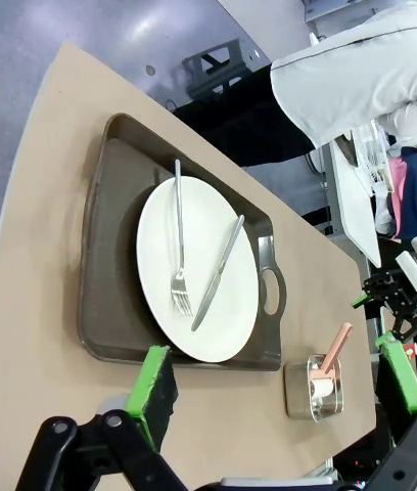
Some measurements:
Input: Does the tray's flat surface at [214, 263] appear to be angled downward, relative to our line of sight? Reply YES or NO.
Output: NO
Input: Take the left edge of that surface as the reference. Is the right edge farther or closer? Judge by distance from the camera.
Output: Farther.
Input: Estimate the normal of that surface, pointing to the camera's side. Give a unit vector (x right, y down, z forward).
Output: x=0.73, y=-0.24, z=-0.64
